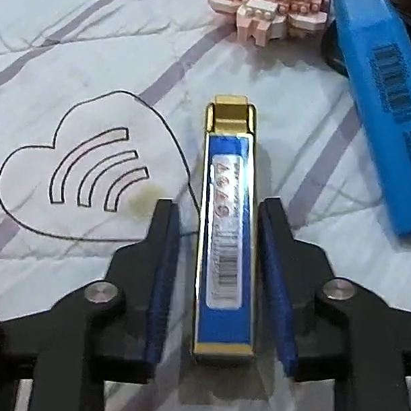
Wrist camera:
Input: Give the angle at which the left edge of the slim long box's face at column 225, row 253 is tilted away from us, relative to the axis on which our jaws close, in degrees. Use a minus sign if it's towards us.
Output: 2
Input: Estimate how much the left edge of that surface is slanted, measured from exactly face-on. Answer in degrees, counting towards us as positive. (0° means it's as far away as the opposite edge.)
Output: 0
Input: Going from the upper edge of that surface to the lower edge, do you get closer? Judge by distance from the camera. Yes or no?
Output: Yes.
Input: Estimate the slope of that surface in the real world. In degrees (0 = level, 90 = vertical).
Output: 2°.
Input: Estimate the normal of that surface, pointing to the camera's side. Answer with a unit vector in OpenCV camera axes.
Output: (-0.04, -0.41, -0.91)
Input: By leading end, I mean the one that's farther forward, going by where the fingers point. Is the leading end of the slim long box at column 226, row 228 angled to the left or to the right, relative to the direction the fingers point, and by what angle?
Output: Right by 3°.
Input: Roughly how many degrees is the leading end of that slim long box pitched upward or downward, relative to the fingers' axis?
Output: Up by 37°.
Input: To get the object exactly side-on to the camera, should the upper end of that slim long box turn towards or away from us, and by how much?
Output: Turn it towards us by 24°.
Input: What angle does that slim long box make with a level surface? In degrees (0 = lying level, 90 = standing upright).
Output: 2°.
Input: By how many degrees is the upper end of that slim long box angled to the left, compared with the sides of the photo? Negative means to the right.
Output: -2
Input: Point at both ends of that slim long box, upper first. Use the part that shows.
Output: column 230, row 95 and column 221, row 360
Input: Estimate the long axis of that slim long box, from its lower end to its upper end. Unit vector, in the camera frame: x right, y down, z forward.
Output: (0.05, -0.91, 0.41)
